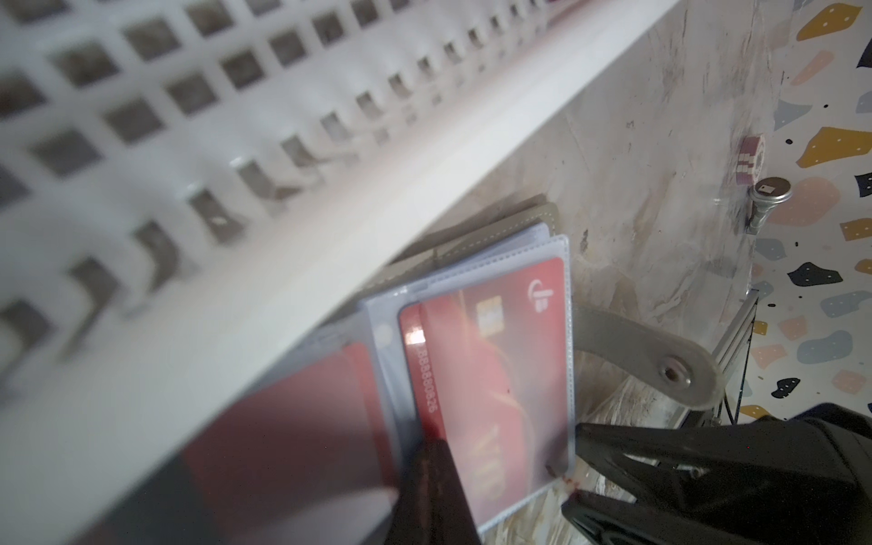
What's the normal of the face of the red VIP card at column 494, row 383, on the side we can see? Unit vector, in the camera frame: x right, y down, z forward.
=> x=0.45, y=0.19, z=-0.87
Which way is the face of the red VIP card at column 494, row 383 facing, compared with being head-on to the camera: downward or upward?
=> Down
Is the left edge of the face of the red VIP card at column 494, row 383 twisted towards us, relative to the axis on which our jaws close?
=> Yes
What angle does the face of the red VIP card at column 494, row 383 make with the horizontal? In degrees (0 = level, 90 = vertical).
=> 10°
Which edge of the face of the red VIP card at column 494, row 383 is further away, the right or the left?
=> Right
